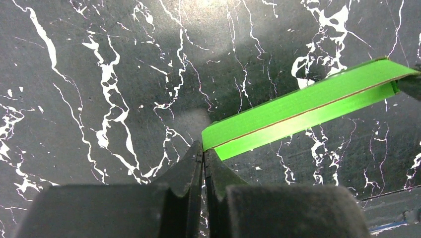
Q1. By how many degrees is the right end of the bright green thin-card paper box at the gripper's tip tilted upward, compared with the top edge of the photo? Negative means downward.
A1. 21

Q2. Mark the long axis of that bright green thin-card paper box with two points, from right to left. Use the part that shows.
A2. column 415, row 65 and column 203, row 148

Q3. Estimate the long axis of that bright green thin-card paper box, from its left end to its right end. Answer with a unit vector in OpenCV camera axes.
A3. [0.92, -0.38, -0.12]

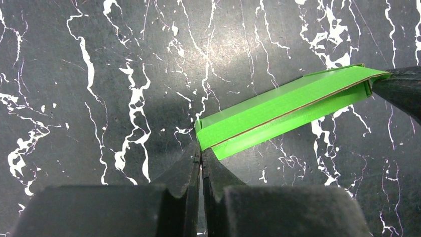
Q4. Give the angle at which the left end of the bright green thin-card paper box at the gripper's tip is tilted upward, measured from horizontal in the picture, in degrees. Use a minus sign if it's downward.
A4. -23

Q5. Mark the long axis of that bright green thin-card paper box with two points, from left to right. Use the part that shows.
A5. column 201, row 147 and column 387, row 68

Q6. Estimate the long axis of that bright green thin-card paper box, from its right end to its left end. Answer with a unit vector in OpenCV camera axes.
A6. [-0.92, 0.39, -0.01]

